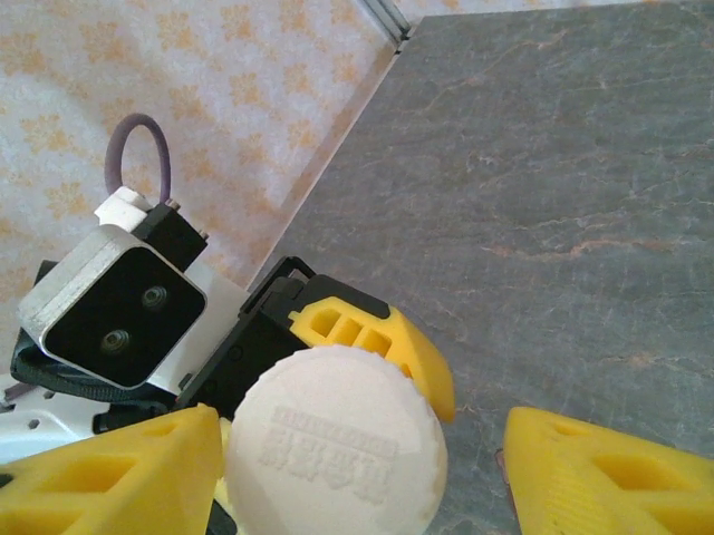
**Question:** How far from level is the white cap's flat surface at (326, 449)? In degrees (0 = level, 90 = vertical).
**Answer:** 33 degrees

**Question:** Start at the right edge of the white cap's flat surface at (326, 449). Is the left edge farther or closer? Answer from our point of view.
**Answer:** Farther

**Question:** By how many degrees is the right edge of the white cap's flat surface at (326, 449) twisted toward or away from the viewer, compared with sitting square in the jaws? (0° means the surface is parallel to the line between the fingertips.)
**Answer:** 7 degrees toward the viewer

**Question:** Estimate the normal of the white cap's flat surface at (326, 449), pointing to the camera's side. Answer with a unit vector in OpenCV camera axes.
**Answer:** x=-0.13, y=-0.37, z=-0.92

